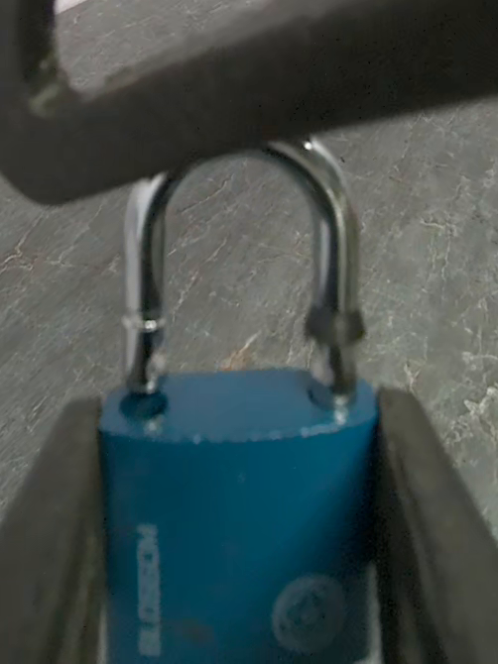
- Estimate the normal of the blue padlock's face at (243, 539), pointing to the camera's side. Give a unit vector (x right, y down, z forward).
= [0.05, 0.39, -0.92]
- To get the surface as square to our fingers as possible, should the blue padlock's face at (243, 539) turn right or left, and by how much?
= Turn it 1 deg left
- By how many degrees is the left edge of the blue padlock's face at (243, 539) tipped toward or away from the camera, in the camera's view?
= 3 deg toward
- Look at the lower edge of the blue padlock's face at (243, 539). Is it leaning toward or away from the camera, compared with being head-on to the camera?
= Away
